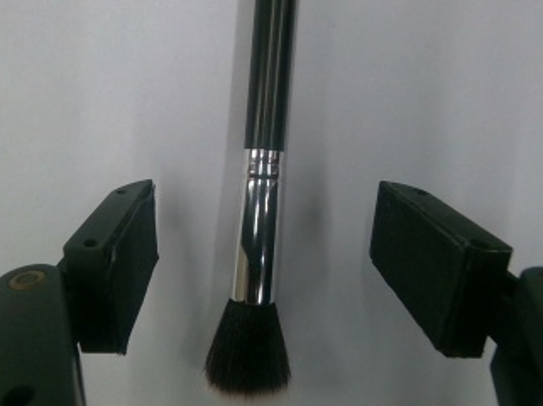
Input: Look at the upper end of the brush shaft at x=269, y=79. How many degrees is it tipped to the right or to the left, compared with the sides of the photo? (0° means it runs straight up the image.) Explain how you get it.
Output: Ends: upper x=274, y=0; lower x=265, y=149
Result: Right by 3 degrees.
